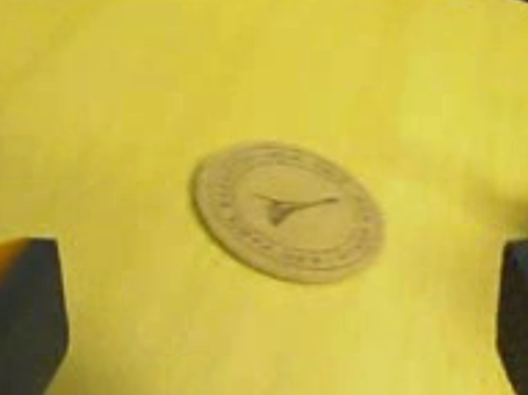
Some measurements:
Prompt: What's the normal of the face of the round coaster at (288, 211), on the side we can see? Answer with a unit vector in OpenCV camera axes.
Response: (0.37, -0.60, -0.71)

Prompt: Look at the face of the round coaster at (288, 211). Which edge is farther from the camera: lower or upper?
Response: The upper edge

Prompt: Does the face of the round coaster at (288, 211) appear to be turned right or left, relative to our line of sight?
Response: Right

